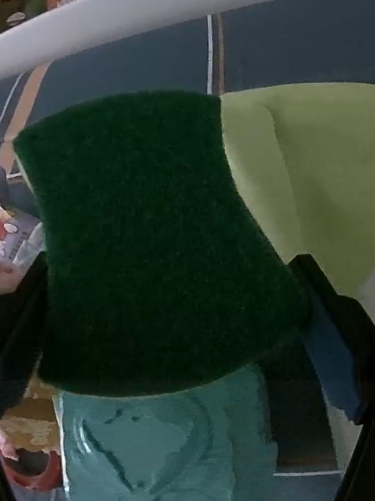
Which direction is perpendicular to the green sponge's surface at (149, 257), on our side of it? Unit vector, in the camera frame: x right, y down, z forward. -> [0.02, -0.31, -0.95]
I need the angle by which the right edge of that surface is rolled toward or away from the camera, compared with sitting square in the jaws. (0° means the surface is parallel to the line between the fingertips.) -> toward the camera by 1 deg
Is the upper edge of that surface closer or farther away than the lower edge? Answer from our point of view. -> farther away
